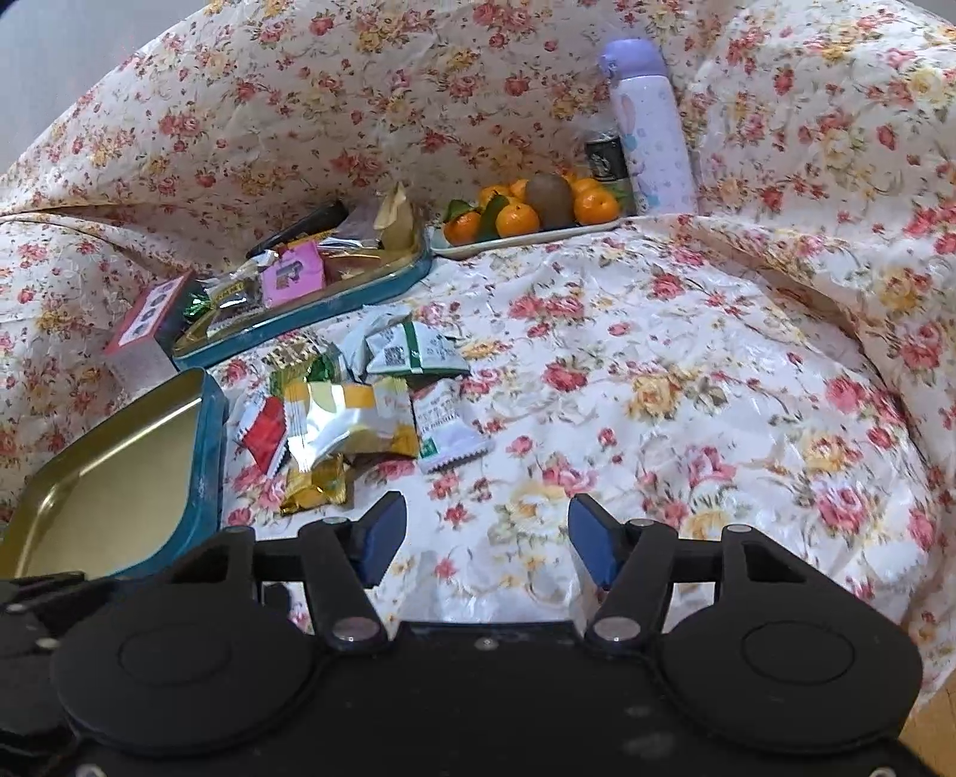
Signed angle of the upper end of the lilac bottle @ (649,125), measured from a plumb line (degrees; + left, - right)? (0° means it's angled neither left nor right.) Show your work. Ends: upper (625,38); lower (667,215)
Axis, lower to upper (right, down, forward): x=-0.26, y=-0.87, z=-0.43
Up: x=-0.26, y=-0.71, z=-0.65
Result: 6
